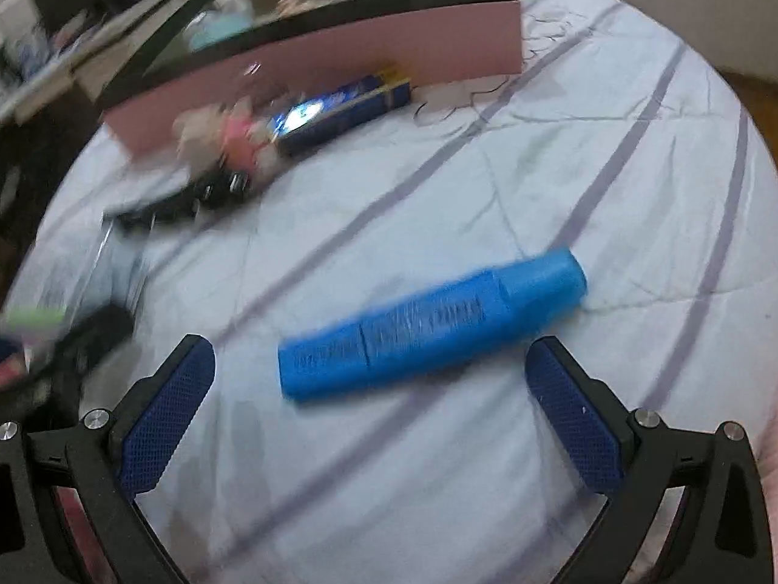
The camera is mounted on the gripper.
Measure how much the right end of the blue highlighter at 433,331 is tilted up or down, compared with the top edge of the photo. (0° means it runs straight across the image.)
up by 19 degrees

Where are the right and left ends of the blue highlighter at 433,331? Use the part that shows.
583,271 and 277,377

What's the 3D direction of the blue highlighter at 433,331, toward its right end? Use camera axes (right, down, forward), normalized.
[0.94, -0.32, -0.08]

